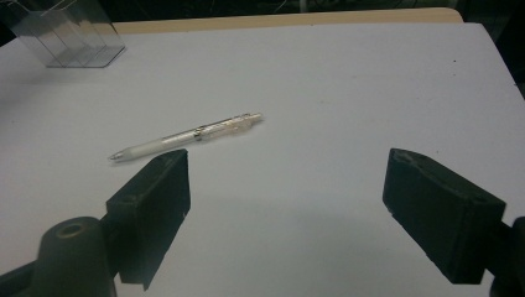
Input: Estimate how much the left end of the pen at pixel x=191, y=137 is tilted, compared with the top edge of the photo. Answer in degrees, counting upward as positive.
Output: -15
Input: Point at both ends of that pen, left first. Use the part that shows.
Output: x=110, y=159 and x=262, y=117
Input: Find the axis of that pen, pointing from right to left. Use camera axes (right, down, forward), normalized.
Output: x=-0.96, y=0.27, z=-0.03
